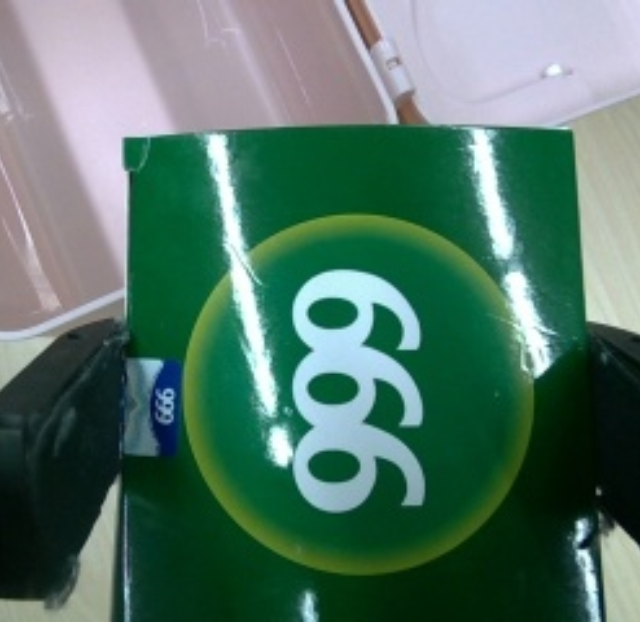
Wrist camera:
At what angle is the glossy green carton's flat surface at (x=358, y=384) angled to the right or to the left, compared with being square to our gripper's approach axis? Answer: left by 2°
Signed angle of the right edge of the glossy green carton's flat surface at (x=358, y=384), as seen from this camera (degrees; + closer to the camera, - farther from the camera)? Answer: -5
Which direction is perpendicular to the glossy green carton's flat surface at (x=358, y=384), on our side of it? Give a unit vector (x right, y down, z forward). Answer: [0.01, -0.07, -1.00]
